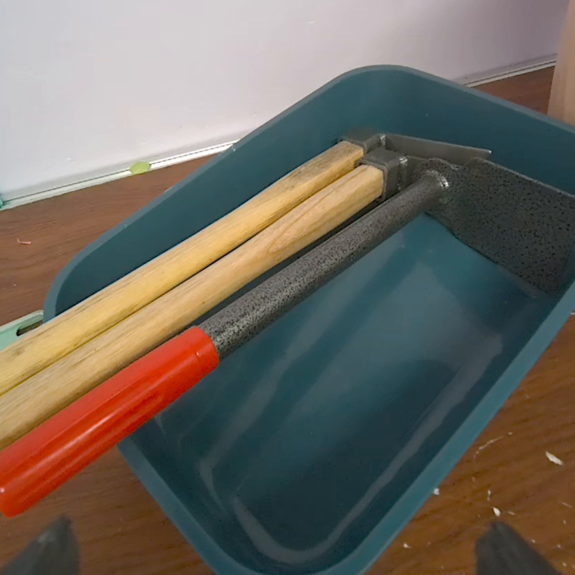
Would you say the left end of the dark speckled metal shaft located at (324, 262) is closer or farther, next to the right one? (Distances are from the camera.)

Closer

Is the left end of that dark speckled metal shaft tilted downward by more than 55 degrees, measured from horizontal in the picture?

No

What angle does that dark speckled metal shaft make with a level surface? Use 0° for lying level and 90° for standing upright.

11 degrees

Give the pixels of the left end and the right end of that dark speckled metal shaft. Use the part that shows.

(210, 344) and (445, 177)

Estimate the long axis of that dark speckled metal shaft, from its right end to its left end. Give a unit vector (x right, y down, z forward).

[-0.71, 0.47, -0.53]

